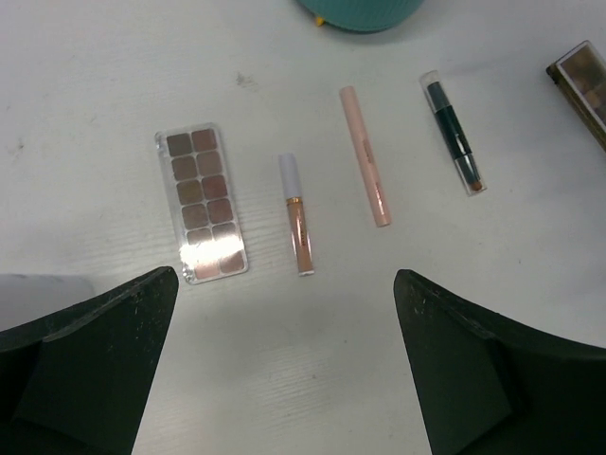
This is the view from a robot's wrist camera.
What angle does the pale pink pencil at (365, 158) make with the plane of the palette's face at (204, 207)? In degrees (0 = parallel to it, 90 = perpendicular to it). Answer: 0°
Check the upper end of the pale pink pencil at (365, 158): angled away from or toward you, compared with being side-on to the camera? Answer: away
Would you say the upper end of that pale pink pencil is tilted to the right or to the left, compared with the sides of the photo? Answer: left
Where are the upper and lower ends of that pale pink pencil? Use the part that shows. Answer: (346, 87) and (384, 226)
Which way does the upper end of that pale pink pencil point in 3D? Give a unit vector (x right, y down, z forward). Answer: (-0.25, -0.97, 0.08)
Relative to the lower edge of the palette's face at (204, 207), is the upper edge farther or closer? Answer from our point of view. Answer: farther
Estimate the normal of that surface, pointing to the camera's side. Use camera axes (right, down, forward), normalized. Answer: (0.13, -0.12, -0.98)
